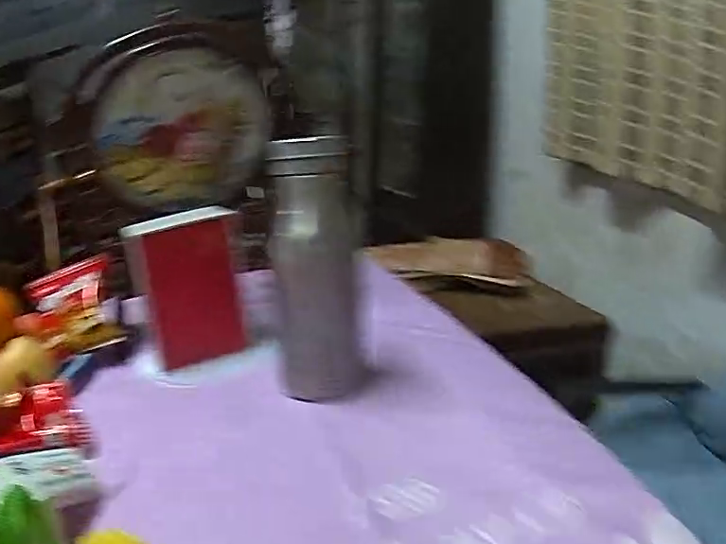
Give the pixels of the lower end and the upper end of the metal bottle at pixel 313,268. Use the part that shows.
327,401 and 300,137
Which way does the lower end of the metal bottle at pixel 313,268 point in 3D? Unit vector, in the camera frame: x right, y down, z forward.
[0.07, 0.99, 0.14]
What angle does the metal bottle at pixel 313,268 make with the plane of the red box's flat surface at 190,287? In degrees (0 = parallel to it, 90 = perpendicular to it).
7°
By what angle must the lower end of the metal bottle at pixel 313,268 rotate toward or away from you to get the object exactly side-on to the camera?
Turn it toward me by 8°
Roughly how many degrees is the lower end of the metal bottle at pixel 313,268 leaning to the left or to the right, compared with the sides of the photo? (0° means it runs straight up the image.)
Right by 6°
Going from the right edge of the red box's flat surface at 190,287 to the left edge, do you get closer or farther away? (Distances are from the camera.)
Closer
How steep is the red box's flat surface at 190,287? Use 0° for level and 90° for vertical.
90°
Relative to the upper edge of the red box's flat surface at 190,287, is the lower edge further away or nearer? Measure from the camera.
Further away
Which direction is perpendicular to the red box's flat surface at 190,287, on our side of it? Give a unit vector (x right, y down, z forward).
[0.43, 0.23, -0.87]
